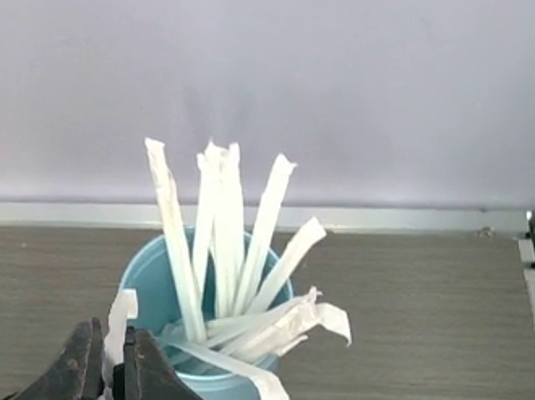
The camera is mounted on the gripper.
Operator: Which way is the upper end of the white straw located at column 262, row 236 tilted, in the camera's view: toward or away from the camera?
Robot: Toward the camera
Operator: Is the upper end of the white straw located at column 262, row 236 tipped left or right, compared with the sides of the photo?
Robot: Right
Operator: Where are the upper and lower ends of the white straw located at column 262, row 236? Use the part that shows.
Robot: column 285, row 155 and column 239, row 314
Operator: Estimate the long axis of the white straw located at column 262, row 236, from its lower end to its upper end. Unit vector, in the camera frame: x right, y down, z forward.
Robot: (0.24, -0.88, -0.41)
